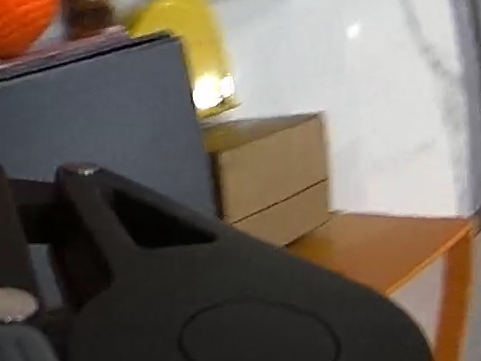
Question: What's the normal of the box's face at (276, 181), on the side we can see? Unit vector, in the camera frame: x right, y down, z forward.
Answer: (0.66, 0.05, -0.75)

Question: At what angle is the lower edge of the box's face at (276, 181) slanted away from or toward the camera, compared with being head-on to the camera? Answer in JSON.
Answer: {"direction": "away", "degrees": 4}

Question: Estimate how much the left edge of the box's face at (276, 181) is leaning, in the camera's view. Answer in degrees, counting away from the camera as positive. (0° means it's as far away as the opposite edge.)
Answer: -45

